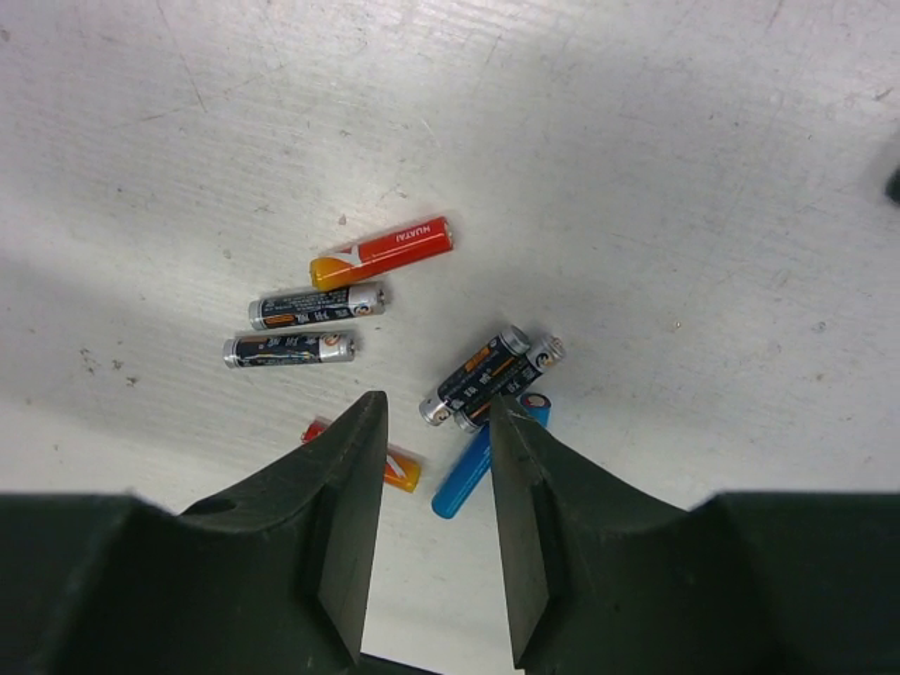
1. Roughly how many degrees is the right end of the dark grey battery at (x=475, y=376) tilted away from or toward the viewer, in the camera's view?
toward by 27°
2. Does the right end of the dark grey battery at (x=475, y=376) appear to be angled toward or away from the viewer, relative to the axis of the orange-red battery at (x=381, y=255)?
toward
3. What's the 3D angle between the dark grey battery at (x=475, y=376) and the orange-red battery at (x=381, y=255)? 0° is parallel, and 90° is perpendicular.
29°
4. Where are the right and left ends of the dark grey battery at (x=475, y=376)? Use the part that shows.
(x=524, y=333) and (x=425, y=419)
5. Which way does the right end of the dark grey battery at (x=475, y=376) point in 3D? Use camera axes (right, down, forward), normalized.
[0.66, -0.62, -0.43]
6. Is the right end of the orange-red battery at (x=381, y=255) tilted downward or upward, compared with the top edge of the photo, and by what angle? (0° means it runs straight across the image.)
up by 19°
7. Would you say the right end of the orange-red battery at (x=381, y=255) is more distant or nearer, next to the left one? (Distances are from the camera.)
nearer
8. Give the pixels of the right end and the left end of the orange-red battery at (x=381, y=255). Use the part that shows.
(x=450, y=231) and (x=311, y=278)
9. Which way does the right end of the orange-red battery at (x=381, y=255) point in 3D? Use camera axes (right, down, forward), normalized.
[0.94, -0.28, -0.20]
